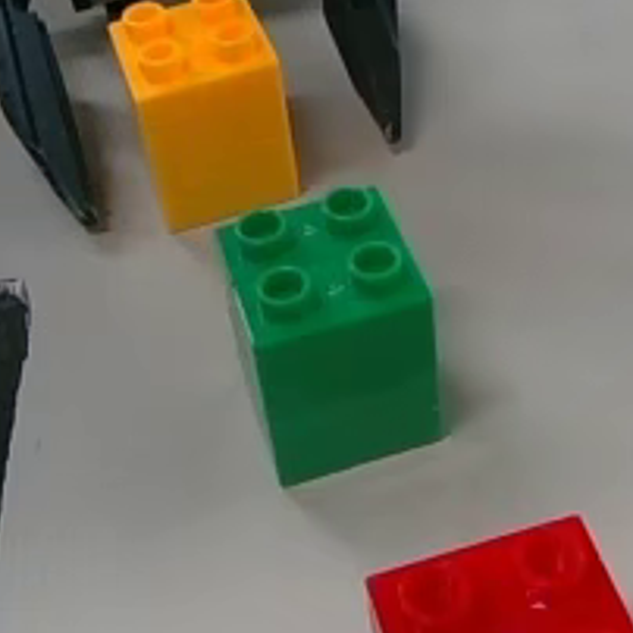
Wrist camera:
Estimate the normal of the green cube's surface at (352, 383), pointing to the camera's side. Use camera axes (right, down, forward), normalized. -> x=0.27, y=0.69, z=-0.68
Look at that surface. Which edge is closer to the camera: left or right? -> The left edge
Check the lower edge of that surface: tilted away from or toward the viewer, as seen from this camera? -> Away
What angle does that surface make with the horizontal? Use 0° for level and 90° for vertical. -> 89°
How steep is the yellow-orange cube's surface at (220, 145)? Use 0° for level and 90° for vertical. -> 90°
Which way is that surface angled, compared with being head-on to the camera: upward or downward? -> Down
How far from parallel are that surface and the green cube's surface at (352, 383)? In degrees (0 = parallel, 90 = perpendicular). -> 0°
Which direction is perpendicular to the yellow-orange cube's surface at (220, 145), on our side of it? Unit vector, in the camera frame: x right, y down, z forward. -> x=0.27, y=0.68, z=-0.68
